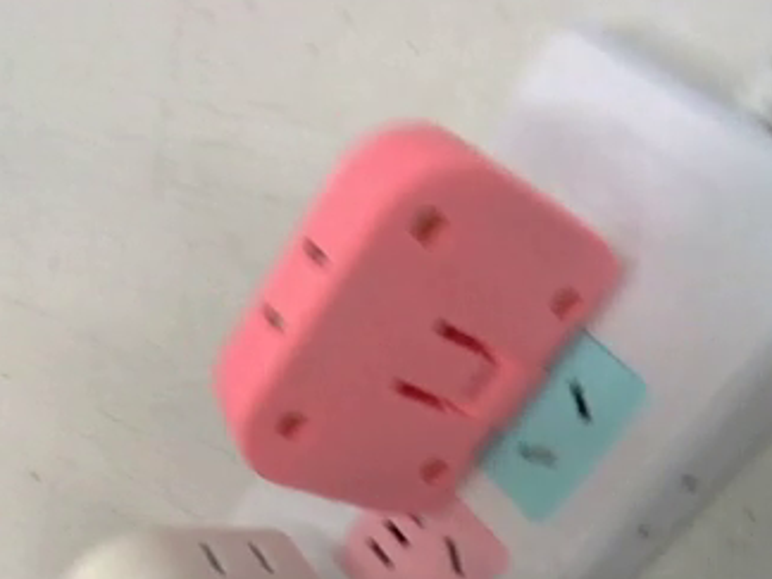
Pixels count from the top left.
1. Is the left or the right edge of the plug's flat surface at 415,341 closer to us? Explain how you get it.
Normal (right, down, forward): [0.47, 0.46, -0.75]
Result: the left edge
